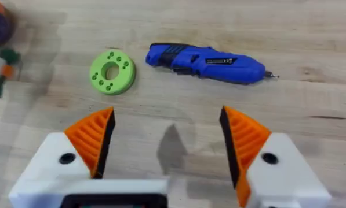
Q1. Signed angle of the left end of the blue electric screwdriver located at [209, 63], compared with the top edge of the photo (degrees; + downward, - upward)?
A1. -11

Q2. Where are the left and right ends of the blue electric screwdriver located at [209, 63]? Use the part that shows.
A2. [147, 52] and [278, 77]

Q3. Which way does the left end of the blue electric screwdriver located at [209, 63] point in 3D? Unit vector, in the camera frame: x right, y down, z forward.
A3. x=-0.95, y=-0.24, z=0.22

